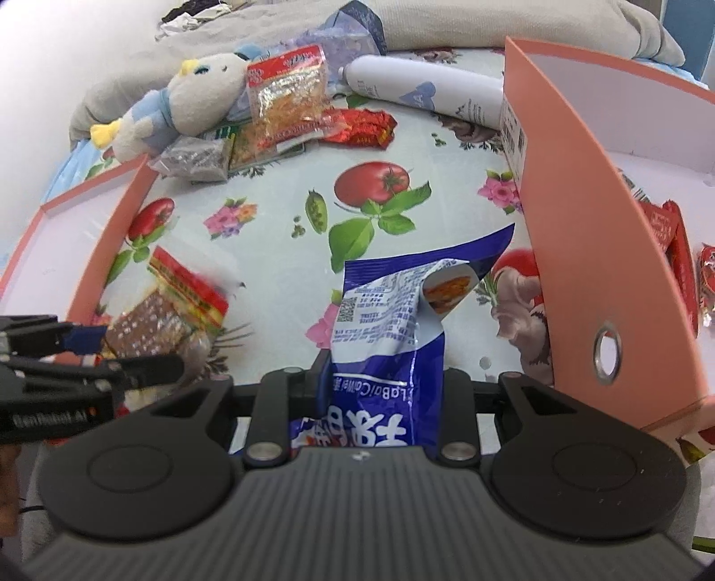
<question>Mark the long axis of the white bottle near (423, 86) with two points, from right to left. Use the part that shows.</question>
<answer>(504, 108) and (341, 72)</answer>
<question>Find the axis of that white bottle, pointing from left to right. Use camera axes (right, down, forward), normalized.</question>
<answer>[0.78, 0.47, -0.42]</answer>
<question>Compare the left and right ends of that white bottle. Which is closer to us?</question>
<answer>Right.</answer>
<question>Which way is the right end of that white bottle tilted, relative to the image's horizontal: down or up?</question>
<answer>Down.</answer>
